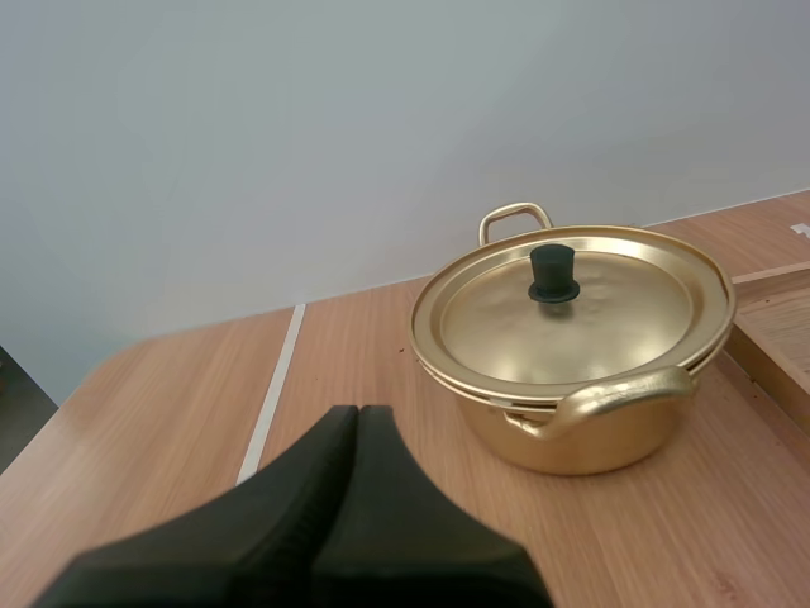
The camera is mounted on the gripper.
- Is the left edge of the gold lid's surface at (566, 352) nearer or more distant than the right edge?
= More distant.
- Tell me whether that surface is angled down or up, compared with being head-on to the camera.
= Up.
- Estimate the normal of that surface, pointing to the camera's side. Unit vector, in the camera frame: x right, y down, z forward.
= (-0.27, -0.83, -0.49)
